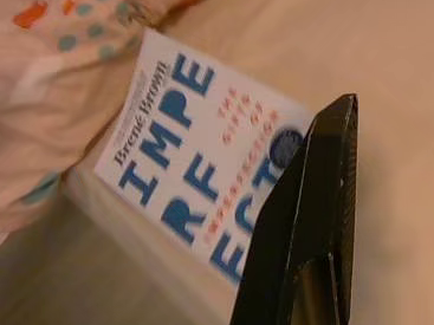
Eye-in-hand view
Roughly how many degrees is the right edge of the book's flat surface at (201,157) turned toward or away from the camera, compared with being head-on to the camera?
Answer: 43° toward the camera
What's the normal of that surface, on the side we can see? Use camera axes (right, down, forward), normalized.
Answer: x=-0.66, y=-0.07, z=-0.75
